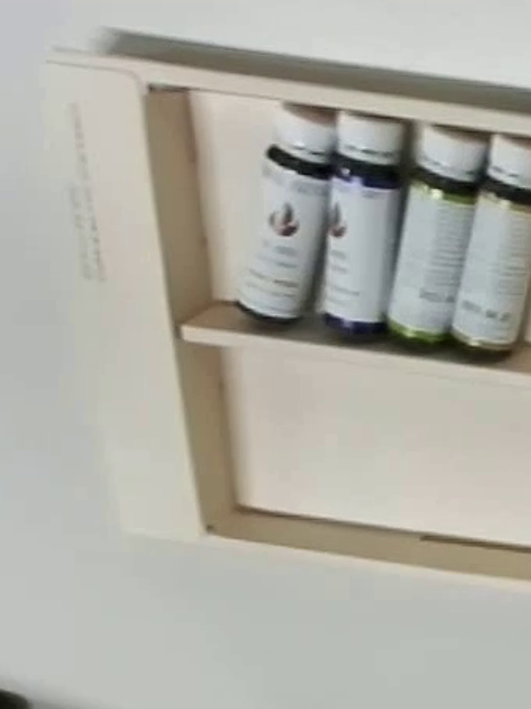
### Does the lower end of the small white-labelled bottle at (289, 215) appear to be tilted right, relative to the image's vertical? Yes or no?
no

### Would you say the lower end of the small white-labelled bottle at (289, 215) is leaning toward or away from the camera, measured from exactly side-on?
away

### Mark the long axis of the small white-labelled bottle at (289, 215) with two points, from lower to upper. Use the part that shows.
(270, 321) and (309, 105)

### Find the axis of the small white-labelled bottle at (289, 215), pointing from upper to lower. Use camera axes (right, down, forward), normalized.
x=-0.18, y=0.91, z=0.38

